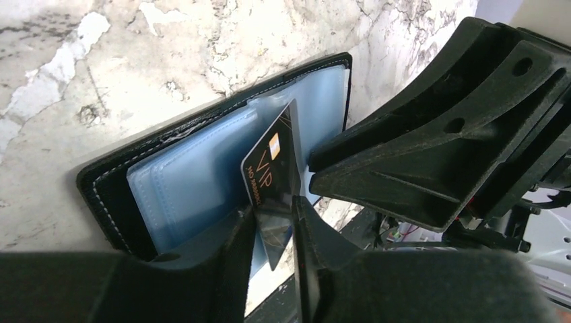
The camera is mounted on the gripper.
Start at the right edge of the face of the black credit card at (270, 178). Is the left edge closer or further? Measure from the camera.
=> closer
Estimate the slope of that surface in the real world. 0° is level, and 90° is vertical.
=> 9 degrees
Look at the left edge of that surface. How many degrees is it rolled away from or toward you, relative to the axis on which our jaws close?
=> toward me by 60 degrees
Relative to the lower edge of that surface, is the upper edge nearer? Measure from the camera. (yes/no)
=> yes
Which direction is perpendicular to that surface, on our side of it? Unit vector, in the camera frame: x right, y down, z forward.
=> (0.87, 0.18, -0.47)
